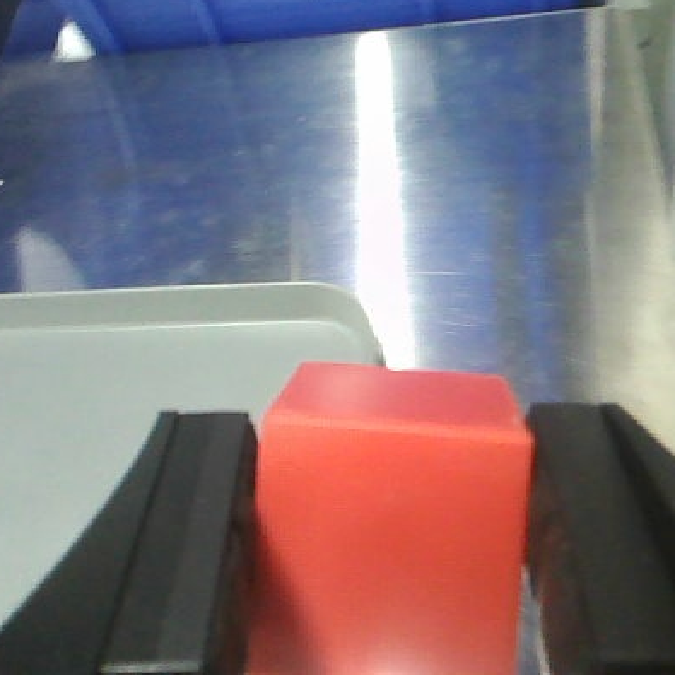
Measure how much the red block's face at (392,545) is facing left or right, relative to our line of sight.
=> 0°.
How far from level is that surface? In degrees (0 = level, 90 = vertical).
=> 50°.
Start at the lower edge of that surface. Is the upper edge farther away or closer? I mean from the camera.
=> Closer.
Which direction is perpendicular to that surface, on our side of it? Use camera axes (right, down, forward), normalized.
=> [-0.06, 0.24, -0.97]
